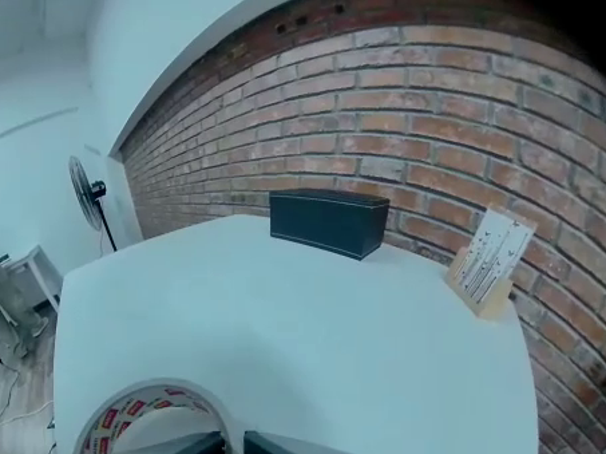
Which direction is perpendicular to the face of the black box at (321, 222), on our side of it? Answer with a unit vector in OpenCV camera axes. (-0.56, 0.22, -0.80)
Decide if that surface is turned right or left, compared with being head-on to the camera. left
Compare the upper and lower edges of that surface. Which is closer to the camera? the upper edge
